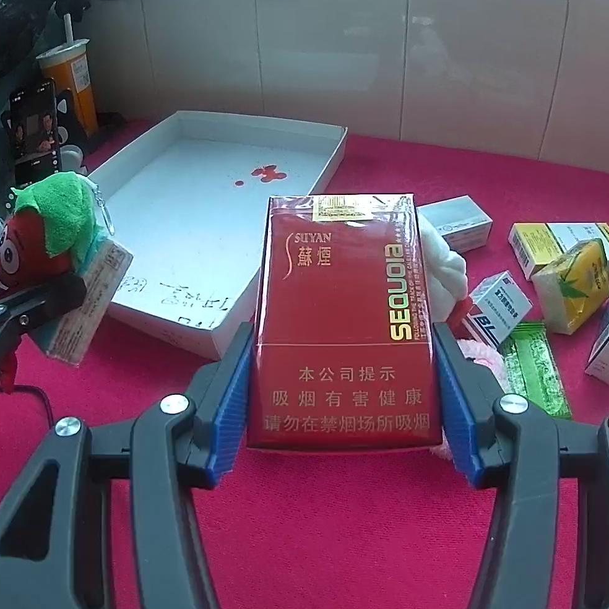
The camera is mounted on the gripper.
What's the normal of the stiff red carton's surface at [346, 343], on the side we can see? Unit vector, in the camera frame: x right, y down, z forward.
x=-0.11, y=-0.38, z=-0.92
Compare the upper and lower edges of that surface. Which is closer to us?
the lower edge
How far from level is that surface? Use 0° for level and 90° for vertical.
17 degrees
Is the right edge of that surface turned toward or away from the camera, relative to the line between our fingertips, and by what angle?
toward the camera by 1 degree
